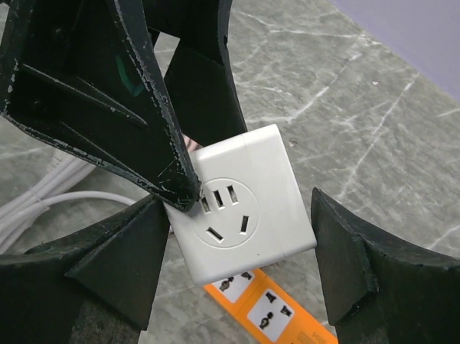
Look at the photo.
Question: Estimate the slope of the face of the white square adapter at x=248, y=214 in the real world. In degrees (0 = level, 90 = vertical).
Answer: 32°

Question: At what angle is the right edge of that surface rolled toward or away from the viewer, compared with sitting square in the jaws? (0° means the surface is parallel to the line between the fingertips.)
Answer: away by 1°

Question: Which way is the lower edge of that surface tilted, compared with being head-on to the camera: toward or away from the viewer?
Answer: away

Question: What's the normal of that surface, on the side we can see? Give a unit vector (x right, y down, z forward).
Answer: x=-0.06, y=0.10, z=-0.99

